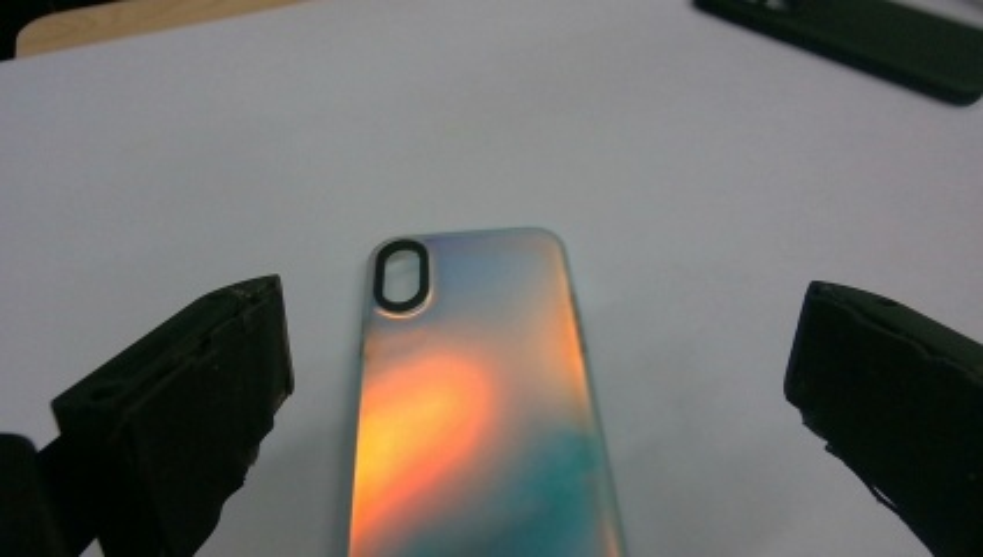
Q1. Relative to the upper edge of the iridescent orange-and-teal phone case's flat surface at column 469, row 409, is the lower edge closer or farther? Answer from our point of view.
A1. closer

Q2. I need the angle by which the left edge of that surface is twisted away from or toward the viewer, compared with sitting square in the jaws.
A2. 1 deg toward

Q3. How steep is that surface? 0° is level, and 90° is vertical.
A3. 1 deg

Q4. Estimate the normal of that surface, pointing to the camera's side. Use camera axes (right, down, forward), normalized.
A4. x=0.02, y=-0.57, z=-0.82

